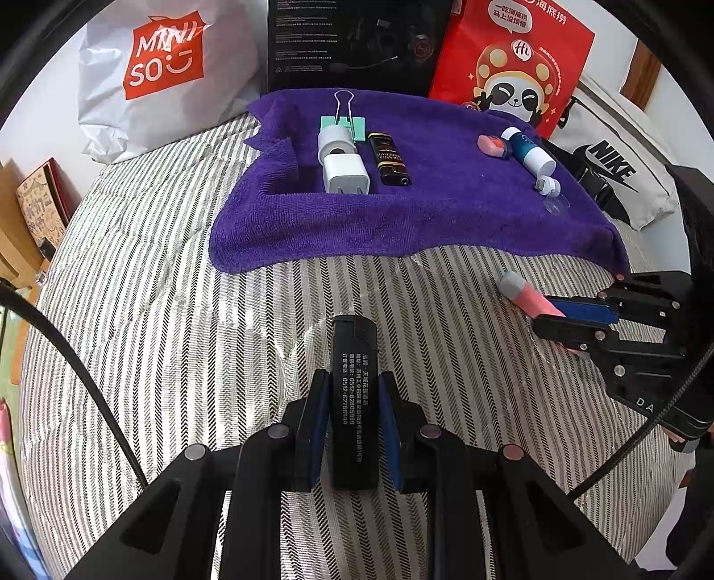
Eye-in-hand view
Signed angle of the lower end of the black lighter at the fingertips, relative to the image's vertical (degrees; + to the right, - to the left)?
0
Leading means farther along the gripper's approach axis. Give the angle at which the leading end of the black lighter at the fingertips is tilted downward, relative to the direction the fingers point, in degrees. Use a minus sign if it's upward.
-54
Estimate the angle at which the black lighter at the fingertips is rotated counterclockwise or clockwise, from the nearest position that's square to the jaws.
CCW by 1 deg
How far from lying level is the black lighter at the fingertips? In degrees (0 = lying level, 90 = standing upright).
7 deg
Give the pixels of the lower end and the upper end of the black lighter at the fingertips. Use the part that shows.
x=355, y=490 and x=354, y=314
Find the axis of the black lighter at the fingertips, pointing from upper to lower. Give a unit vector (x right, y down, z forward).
(0.01, 0.91, -0.41)
